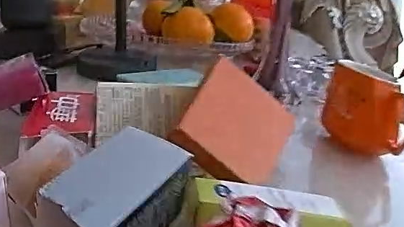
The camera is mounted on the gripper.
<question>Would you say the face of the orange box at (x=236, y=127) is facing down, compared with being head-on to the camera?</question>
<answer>No.</answer>
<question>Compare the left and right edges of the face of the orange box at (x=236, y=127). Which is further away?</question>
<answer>Right.</answer>
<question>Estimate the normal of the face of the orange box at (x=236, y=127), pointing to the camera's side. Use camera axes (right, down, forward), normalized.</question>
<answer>(0.42, -0.33, -0.84)</answer>
